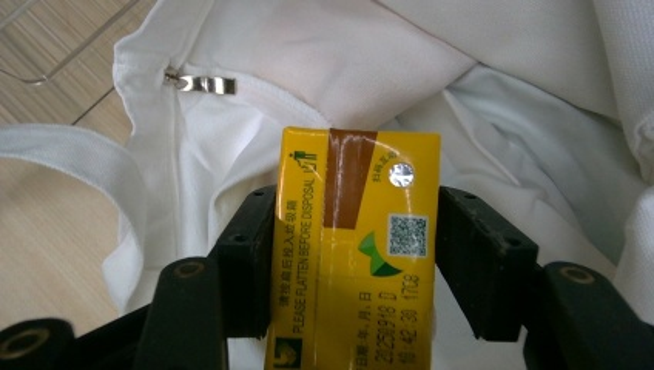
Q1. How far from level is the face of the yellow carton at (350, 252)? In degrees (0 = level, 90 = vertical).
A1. 1 degree

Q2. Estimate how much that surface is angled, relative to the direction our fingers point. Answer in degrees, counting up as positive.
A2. 24

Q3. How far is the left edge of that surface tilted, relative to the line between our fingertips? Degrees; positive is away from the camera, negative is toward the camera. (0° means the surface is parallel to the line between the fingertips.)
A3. 3

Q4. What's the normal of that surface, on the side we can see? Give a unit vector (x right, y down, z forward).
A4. x=-0.05, y=-0.10, z=-0.99

